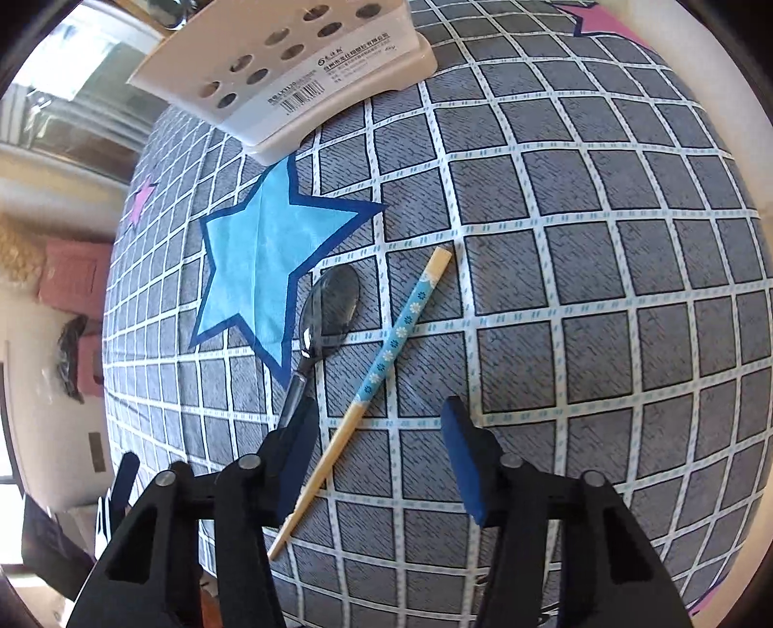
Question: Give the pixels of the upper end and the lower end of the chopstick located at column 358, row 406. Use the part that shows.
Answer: column 444, row 249 and column 269, row 558

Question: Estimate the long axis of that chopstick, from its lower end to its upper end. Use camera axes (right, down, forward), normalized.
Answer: x=0.47, y=-0.88, z=-0.08

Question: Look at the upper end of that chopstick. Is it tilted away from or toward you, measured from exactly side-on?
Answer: Toward me.

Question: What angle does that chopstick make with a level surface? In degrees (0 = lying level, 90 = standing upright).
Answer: 1°.

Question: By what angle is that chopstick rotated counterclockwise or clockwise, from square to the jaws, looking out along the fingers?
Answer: Clockwise by 28°.

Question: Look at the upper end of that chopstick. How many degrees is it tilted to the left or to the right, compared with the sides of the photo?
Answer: To the right by 29°.

